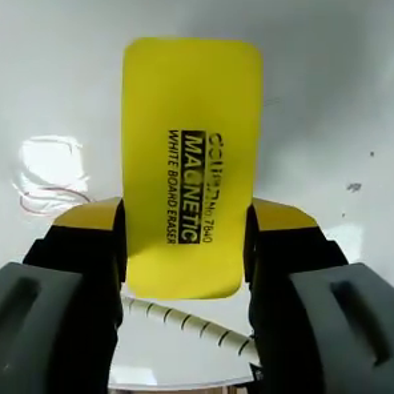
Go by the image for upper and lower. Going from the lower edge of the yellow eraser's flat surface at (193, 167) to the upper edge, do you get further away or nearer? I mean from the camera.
nearer
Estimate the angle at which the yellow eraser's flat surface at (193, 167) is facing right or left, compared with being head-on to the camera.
right by 3 deg
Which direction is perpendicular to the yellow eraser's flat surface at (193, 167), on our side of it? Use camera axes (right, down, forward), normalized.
(0.06, 0.36, -0.93)
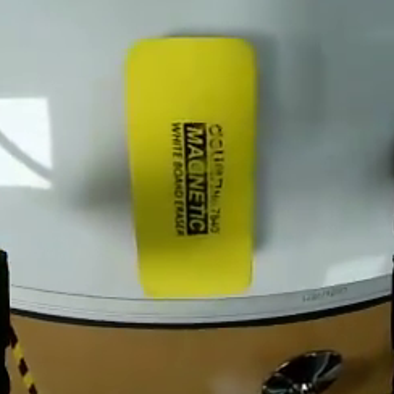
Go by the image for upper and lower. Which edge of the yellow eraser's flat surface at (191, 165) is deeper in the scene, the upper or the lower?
lower
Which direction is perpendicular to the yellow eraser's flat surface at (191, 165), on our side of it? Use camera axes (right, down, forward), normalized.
(0.07, 0.32, -0.94)
